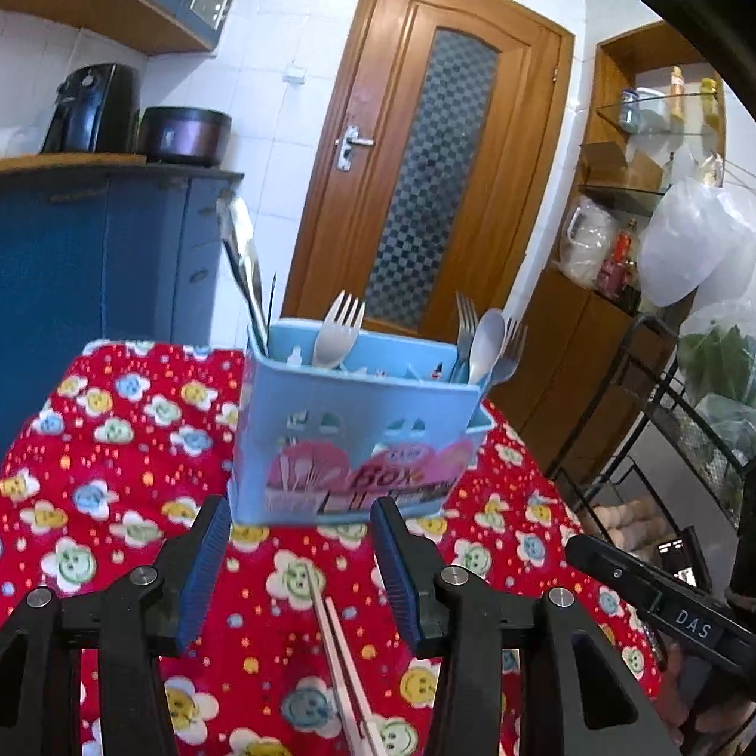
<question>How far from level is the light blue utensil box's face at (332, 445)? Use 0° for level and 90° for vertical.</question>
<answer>90°</answer>
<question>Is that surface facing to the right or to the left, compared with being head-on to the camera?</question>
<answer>to the right</answer>
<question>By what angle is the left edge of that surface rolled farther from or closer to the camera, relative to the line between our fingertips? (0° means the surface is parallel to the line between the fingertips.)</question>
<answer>closer to the camera by 7°</answer>
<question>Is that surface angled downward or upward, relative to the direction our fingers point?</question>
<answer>downward</answer>
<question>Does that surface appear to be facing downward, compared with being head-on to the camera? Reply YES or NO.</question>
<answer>YES</answer>
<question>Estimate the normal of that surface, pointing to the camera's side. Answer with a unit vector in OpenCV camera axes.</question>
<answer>[0.29, 0.51, -0.81]</answer>
